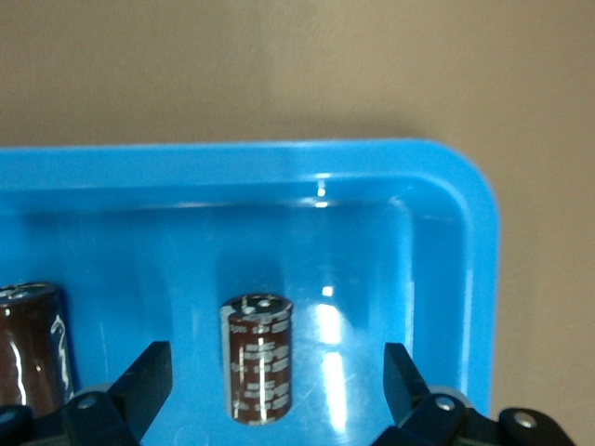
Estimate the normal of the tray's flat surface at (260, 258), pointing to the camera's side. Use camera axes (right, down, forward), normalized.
x=0.09, y=0.14, z=-0.99
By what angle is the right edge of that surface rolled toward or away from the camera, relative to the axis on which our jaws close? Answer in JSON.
{"direction": "away", "degrees": 5}
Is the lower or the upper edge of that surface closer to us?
upper
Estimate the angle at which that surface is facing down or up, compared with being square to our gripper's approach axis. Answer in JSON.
{"direction": "down", "degrees": 4}
